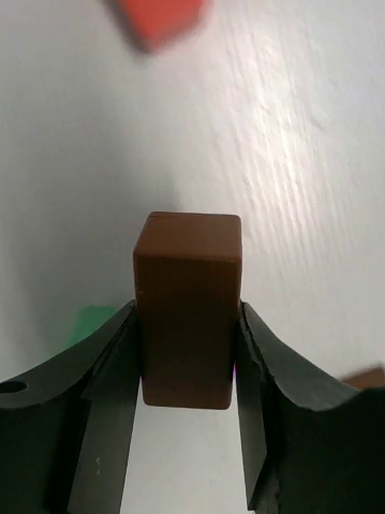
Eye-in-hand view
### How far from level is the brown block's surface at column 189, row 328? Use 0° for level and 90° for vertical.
15°

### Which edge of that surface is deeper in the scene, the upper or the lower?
lower

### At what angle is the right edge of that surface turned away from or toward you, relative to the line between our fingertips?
3° toward

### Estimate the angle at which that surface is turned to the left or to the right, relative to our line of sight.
7° left

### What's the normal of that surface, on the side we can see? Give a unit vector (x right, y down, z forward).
(-0.09, 0.48, -0.87)

